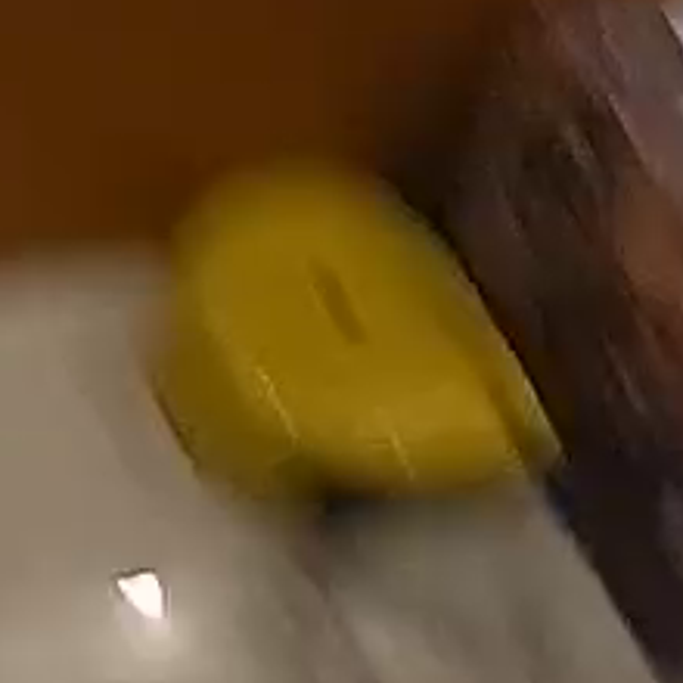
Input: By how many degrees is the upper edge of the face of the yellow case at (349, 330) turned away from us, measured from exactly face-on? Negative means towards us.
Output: 40
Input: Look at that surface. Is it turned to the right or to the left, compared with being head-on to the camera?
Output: to the right
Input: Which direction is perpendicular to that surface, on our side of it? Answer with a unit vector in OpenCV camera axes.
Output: [0.37, -0.59, -0.72]
